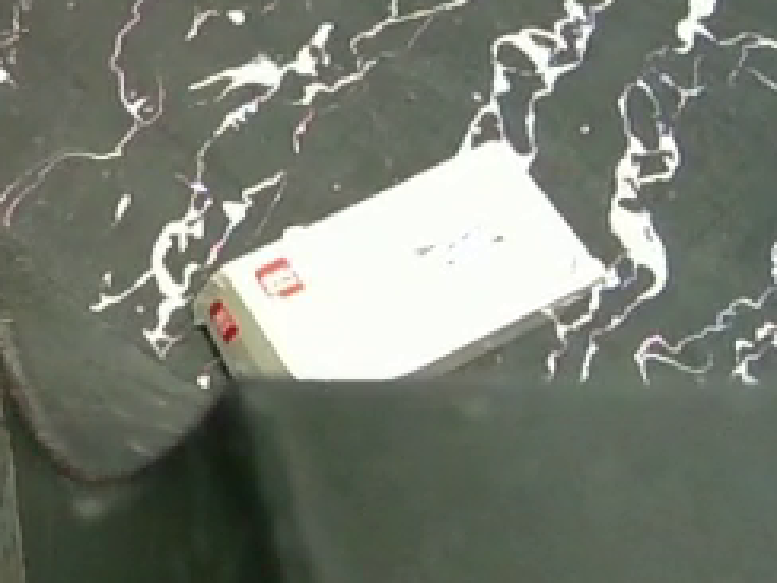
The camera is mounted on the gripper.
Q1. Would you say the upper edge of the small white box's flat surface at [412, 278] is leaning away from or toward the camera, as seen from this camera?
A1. Away

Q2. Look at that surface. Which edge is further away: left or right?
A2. The right edge

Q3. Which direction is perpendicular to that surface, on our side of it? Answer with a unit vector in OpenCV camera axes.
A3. x=0.34, y=-0.38, z=-0.86

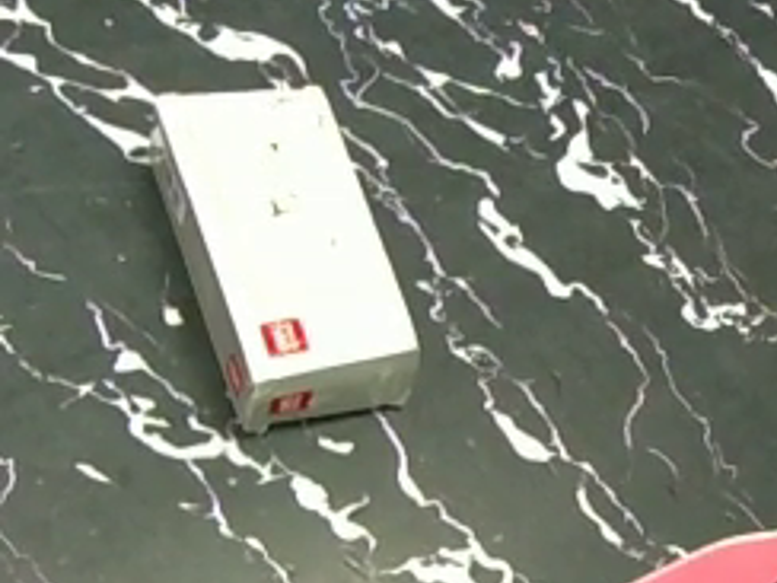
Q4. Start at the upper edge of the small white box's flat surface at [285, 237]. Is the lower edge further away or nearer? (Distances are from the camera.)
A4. Nearer

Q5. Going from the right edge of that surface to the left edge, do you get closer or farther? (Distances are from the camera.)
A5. Closer

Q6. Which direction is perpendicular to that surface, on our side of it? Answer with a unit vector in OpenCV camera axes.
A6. x=0.20, y=-0.48, z=-0.85

